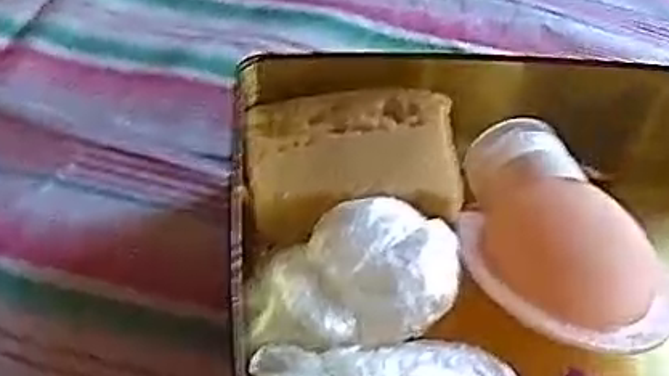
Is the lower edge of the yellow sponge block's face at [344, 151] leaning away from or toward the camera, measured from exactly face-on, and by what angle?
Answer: toward the camera by 53 degrees
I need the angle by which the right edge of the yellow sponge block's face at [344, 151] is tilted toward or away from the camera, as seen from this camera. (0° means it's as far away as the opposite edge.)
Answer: toward the camera by 6 degrees
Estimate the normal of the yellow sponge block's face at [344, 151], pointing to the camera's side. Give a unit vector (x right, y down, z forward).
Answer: [-0.07, -0.77, -0.63]
